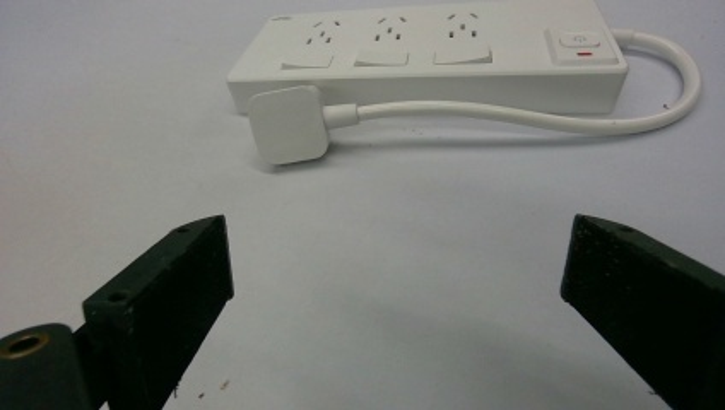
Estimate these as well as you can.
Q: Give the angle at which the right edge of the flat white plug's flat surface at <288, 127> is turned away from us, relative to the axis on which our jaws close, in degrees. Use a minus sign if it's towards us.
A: -1
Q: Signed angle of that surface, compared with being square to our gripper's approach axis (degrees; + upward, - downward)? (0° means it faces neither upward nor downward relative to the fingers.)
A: -6
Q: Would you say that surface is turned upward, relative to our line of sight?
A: nope
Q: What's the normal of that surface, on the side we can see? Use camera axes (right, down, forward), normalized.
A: (-0.01, 0.41, -0.91)
